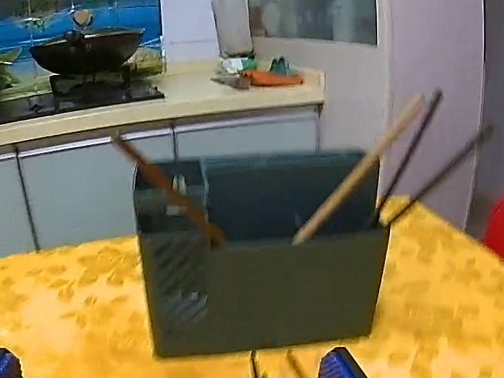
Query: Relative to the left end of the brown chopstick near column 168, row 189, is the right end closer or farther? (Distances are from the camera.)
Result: Farther
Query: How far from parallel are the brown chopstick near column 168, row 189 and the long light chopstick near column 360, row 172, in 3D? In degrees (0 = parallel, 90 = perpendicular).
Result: 67°
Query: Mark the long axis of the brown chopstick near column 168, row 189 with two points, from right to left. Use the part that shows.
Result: column 223, row 244 and column 113, row 134
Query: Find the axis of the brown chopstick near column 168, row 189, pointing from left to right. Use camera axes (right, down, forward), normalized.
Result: x=0.48, y=0.60, z=0.64
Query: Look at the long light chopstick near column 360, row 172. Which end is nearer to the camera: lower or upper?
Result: Upper
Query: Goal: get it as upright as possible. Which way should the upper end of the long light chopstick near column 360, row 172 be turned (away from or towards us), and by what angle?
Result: Turn it 5° towards us
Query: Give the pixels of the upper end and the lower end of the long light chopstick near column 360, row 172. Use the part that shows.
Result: column 422, row 97 and column 294, row 245
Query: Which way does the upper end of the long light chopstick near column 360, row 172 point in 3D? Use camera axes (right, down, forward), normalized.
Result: x=0.58, y=-0.73, z=-0.37
